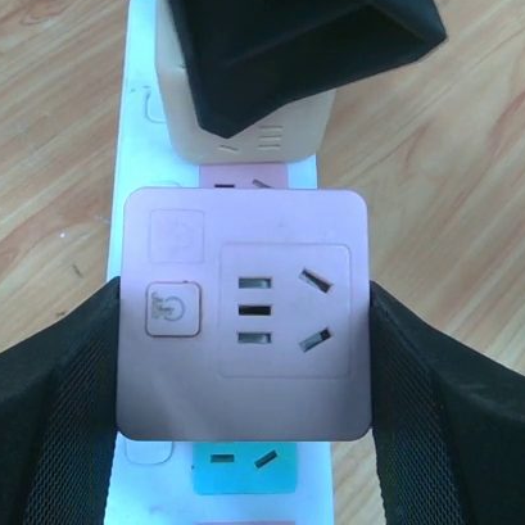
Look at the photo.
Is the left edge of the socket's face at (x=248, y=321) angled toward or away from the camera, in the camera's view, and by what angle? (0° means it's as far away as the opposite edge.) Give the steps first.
Normal (right, down, forward): (0.04, -0.19, -0.98)
Result: 1 degree toward
